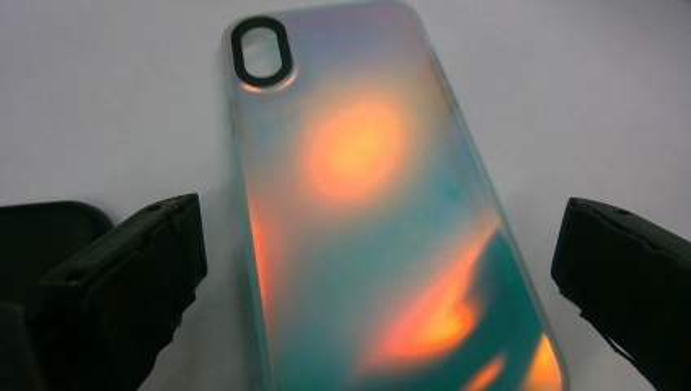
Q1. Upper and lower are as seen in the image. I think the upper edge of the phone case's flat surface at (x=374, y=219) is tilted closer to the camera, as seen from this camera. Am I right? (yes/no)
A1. no

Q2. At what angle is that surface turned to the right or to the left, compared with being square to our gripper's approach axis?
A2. to the right by 3°

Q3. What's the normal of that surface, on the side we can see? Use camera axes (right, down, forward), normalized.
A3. (0.04, -0.40, -0.92)

